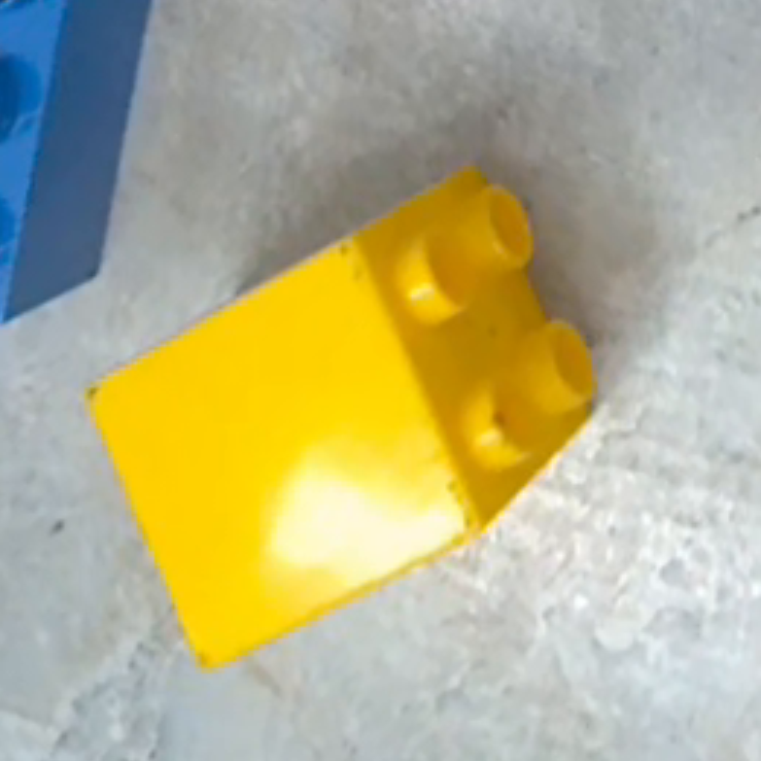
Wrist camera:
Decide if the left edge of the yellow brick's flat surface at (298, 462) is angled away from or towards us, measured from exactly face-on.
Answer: away
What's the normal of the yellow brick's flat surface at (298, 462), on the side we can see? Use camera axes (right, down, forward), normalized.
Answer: [-0.46, 0.30, -0.84]
